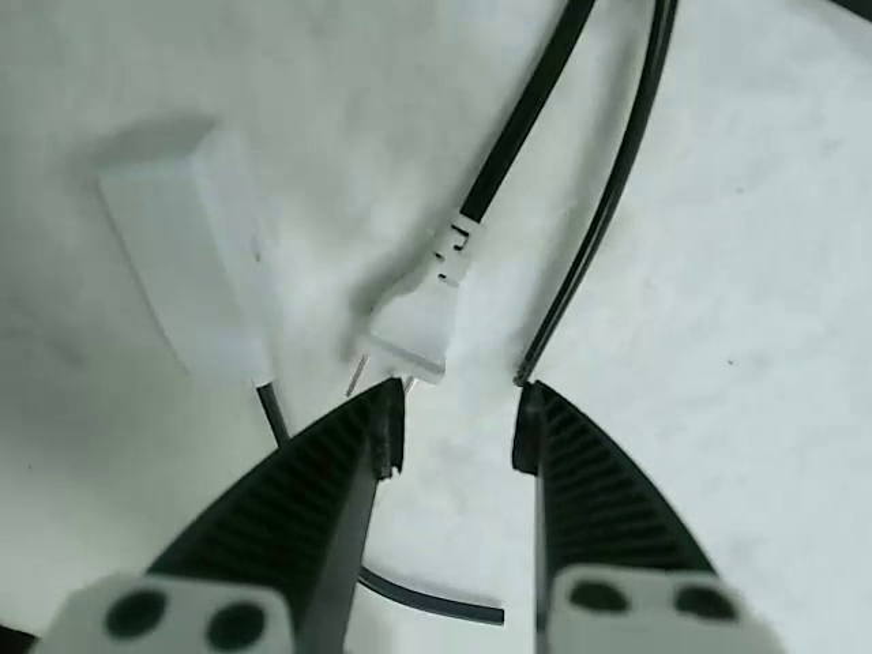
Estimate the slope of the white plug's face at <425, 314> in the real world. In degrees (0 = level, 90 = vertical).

14 deg.

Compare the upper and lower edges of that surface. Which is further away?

Lower.

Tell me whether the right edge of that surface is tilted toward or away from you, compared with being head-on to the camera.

Away.

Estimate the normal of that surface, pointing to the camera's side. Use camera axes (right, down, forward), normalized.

(0.16, 0.31, -0.94)

